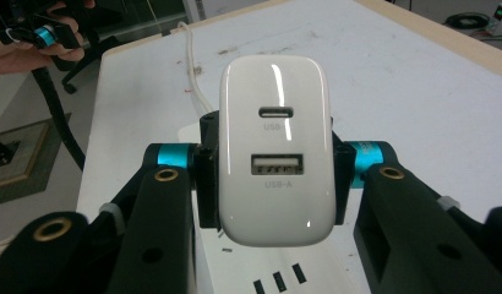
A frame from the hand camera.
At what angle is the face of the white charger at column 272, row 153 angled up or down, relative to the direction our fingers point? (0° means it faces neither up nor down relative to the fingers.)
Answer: up by 23°
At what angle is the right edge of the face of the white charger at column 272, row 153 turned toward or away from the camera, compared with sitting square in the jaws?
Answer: 0°
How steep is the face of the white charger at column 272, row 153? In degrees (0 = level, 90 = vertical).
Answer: 39°
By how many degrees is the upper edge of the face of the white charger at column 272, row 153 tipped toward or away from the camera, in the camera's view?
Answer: away by 4°
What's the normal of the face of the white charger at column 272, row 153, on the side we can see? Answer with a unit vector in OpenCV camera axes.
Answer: (0.04, -0.09, -0.99)
